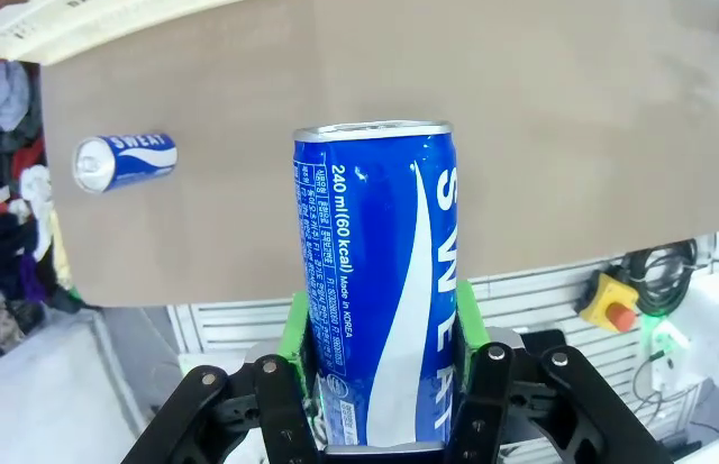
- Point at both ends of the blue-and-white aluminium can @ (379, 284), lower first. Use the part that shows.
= (394, 446) and (363, 122)
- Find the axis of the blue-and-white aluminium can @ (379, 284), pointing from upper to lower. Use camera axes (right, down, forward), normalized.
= (0.10, 0.96, 0.26)
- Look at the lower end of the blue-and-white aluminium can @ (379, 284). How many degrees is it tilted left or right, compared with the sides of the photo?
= 6° right
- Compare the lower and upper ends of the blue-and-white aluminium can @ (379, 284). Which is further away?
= Lower
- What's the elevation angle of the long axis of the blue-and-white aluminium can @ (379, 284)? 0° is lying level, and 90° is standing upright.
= 1°
